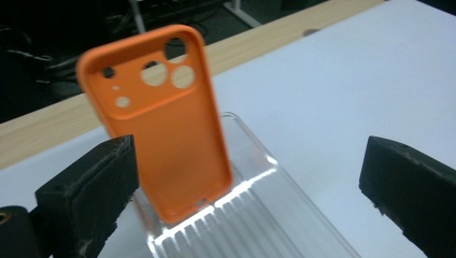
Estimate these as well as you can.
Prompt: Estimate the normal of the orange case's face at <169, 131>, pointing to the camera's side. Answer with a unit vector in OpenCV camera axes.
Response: (0.48, 0.46, -0.75)

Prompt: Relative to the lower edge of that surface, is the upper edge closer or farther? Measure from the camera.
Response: Closer.

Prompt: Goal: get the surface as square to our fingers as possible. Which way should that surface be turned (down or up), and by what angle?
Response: Turn it 14 degrees up.

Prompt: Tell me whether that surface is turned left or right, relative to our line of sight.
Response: Right.

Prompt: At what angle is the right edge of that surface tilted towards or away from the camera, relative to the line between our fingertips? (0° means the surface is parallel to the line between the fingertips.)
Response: 29 degrees away.

